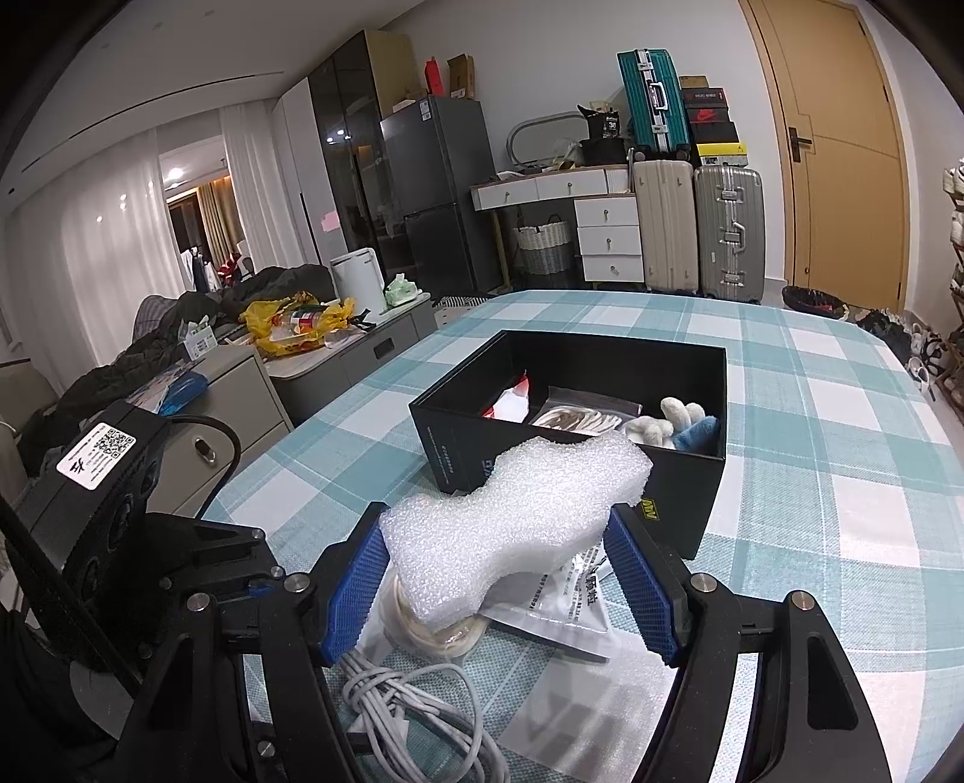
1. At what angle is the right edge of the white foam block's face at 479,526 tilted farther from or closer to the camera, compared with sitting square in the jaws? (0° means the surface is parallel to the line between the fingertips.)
1 degree closer
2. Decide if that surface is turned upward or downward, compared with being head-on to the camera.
up
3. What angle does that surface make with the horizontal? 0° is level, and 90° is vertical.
18 degrees
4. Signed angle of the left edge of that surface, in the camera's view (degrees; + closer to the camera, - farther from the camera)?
-4
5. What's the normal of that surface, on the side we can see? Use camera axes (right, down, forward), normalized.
[-0.05, -0.71, -0.70]
